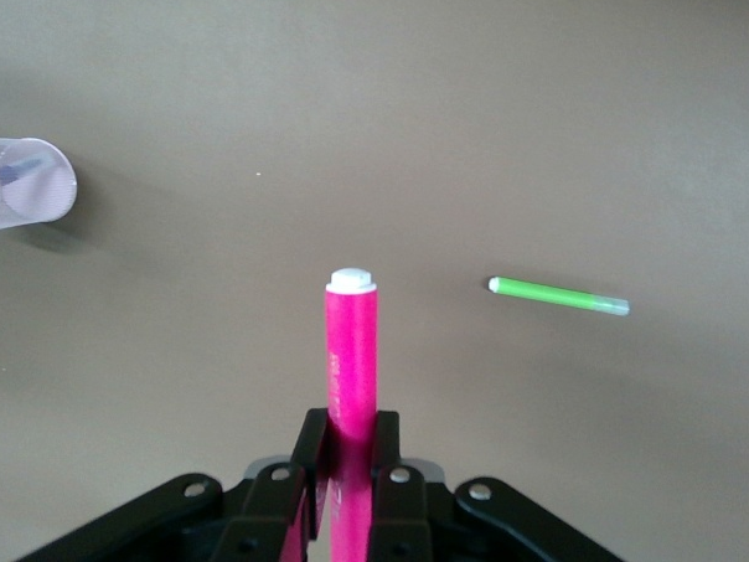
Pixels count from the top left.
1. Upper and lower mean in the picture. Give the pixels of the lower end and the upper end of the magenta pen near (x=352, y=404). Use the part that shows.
(x=349, y=560) and (x=355, y=268)
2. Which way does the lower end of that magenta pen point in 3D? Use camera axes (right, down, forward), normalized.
(-0.03, 0.99, 0.14)
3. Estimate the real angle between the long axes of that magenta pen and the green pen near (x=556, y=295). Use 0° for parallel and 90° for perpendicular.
82°
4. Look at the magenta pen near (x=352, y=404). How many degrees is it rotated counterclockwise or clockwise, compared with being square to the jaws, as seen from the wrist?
CW by 2°
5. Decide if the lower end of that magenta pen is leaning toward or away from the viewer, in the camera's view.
away
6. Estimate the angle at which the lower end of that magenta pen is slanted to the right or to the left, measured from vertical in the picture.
left by 1°
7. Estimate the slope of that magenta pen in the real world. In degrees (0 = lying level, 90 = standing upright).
7°
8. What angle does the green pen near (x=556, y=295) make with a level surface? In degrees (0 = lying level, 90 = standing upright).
1°
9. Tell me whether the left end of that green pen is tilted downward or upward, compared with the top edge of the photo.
up
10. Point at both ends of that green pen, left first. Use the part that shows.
(x=488, y=283) and (x=629, y=308)
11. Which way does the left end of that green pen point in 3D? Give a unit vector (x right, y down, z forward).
(-0.98, -0.18, 0.03)
